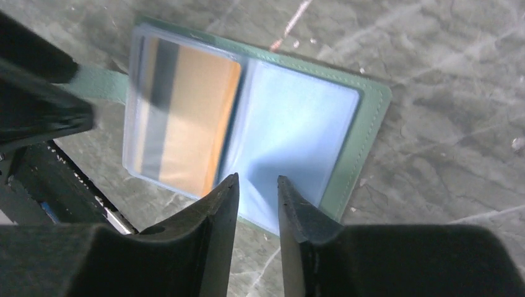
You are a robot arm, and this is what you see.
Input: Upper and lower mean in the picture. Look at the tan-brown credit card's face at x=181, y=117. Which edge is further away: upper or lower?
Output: The lower edge.
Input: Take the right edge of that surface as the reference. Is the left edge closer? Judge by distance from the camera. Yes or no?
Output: No.
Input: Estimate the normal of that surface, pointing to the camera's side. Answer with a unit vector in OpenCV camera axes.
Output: x=-0.30, y=0.27, z=-0.92
